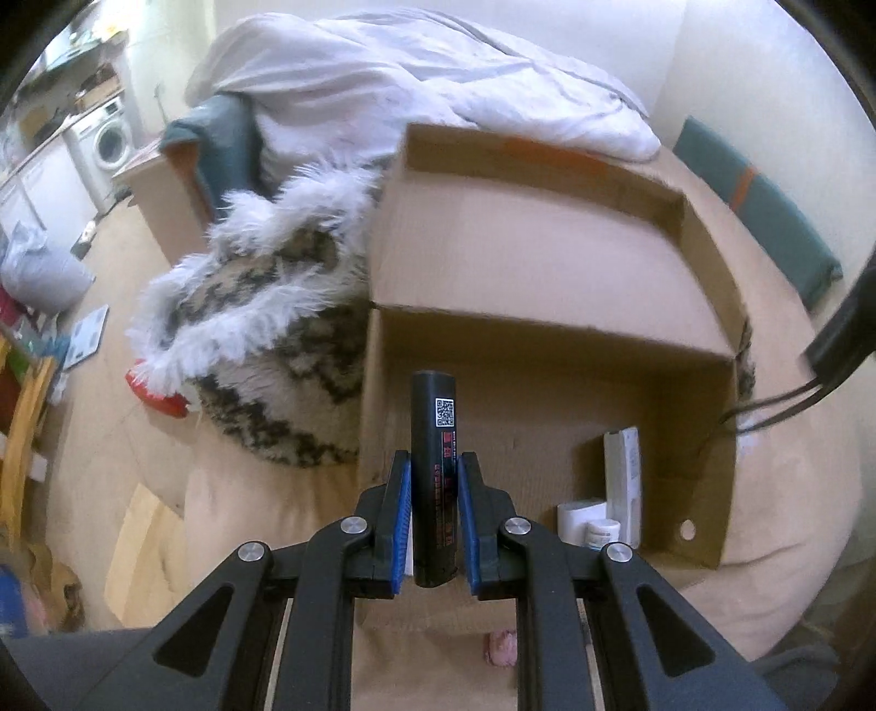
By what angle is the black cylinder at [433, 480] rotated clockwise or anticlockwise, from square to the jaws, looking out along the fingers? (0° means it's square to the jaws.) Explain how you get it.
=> Ends: upper [432, 370]; lower [435, 588]
Axis, lower to upper (right, down, forward): (-0.02, -0.98, 0.22)
Fingers: (-0.02, -0.22, 0.98)
Result: Anticlockwise by 1 degree
